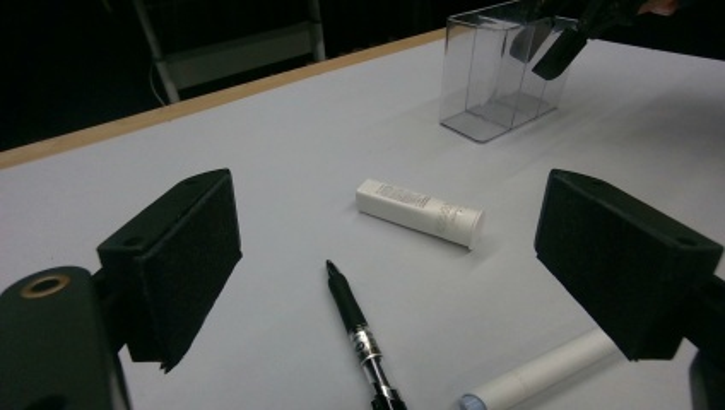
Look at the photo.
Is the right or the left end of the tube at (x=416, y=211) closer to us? the right end
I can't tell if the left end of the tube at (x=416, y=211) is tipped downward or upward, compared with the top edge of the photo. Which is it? upward
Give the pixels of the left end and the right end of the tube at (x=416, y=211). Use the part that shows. (x=355, y=193) and (x=480, y=231)
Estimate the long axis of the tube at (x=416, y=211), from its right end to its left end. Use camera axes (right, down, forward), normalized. [-0.84, -0.27, 0.48]
